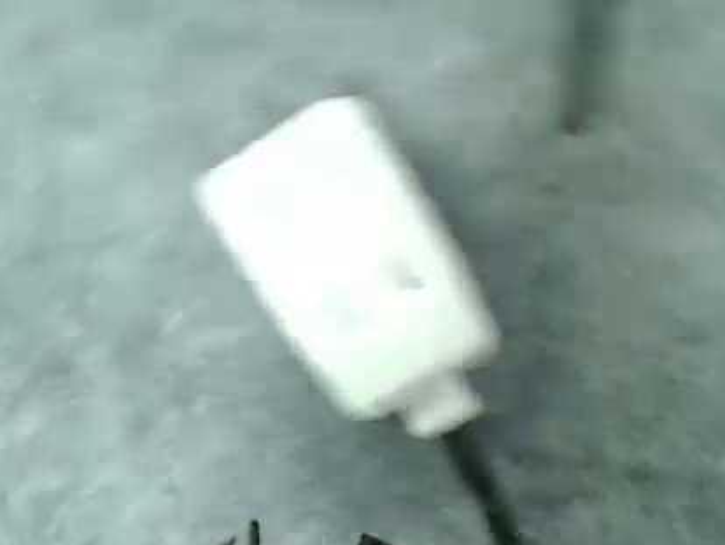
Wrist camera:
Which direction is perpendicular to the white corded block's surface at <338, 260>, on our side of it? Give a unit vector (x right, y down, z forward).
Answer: x=-0.06, y=-0.14, z=-0.99
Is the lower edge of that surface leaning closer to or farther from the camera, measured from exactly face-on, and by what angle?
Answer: 9° closer
